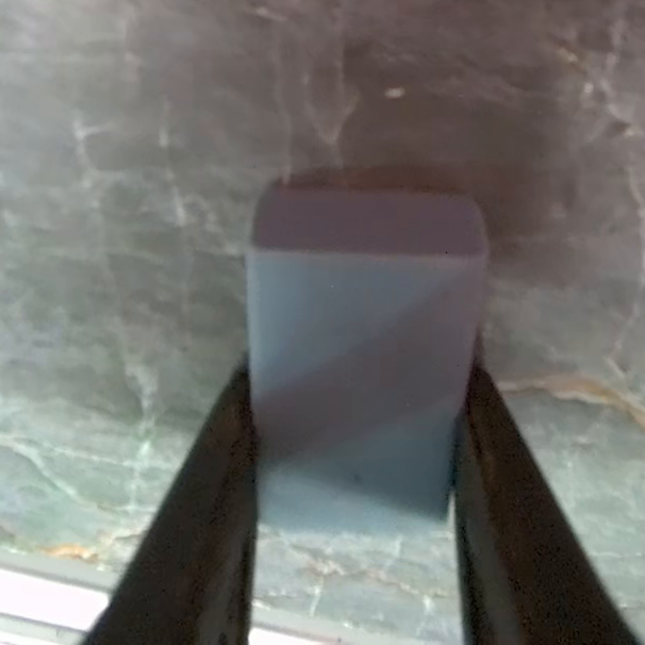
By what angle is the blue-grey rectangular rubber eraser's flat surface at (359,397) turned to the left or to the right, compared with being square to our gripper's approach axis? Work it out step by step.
Normal (right, down, forward): [-0.04, 0.71, -0.70]
Fingers: [0.03, -0.76, 0.65]
Result: 0 deg.
